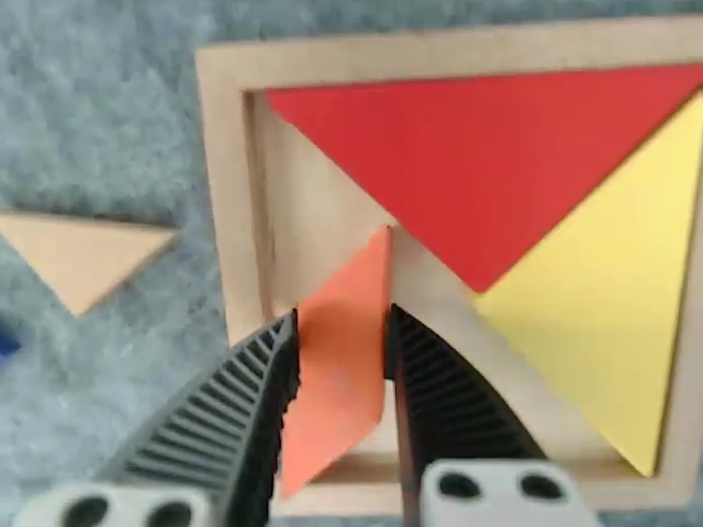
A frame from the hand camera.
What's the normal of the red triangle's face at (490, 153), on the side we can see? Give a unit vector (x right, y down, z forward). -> (-0.05, 0.22, -0.97)
